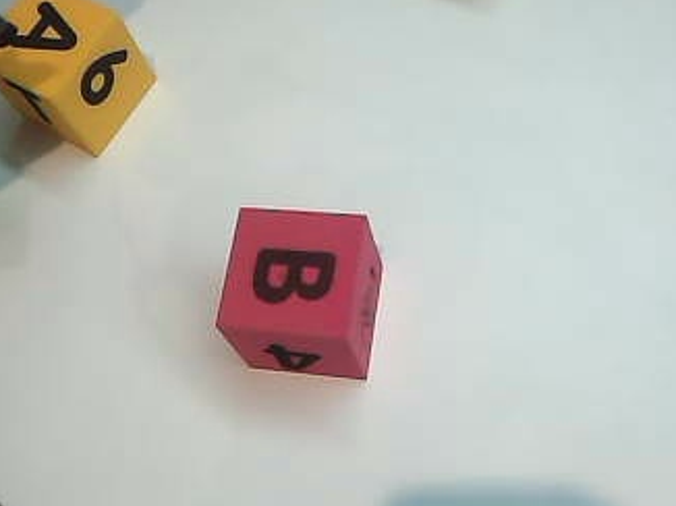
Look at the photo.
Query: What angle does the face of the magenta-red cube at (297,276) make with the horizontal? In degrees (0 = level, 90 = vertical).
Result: 1°
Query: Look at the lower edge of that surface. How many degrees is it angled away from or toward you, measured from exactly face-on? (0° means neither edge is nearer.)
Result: 24° toward me
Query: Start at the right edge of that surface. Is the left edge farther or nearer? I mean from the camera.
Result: Farther
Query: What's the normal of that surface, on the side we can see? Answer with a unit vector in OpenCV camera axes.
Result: x=-0.16, y=-0.42, z=-0.89
